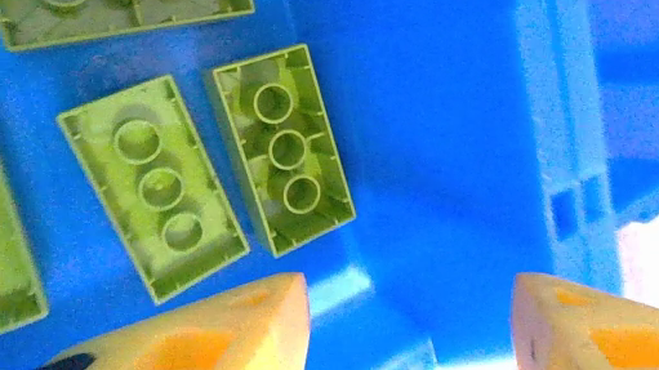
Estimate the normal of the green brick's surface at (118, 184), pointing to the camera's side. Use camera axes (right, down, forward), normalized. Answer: x=0.44, y=0.18, z=-0.88
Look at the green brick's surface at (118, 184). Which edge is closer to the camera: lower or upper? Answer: upper
